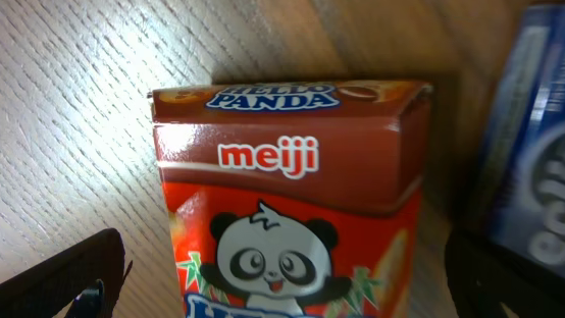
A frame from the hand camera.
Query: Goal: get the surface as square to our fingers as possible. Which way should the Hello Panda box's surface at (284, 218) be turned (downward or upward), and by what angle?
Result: turn it 7° downward
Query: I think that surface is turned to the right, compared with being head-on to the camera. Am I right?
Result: no
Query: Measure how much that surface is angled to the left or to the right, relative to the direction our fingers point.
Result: 8° to the left
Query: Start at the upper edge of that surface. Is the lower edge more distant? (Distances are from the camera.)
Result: yes
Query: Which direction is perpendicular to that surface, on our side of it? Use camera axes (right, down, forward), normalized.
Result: x=-0.14, y=0.37, z=-0.92
